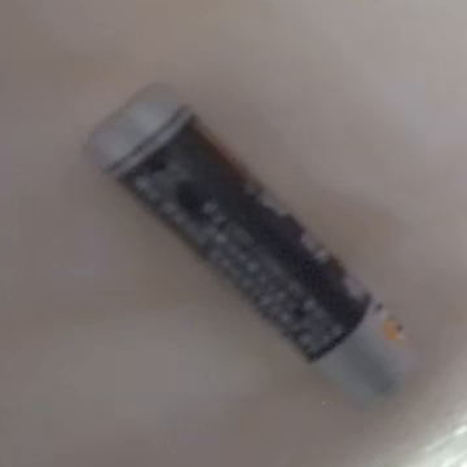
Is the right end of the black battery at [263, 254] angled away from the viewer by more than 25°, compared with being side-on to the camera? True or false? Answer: False
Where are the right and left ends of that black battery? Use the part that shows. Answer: [398, 385] and [116, 110]
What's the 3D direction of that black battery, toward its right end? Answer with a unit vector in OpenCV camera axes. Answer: [0.68, 0.70, 0.21]
